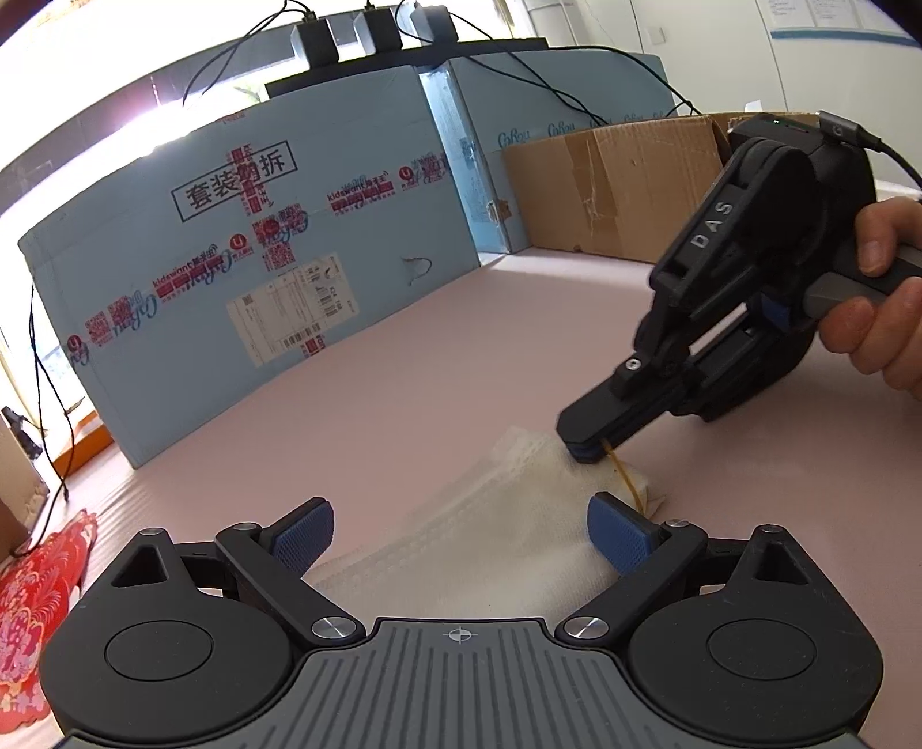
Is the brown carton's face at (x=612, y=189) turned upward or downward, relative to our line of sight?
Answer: Down
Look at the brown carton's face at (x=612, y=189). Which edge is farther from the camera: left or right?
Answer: Left
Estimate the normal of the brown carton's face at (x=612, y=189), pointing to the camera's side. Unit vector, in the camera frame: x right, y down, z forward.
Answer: [-0.84, 0.49, -0.25]
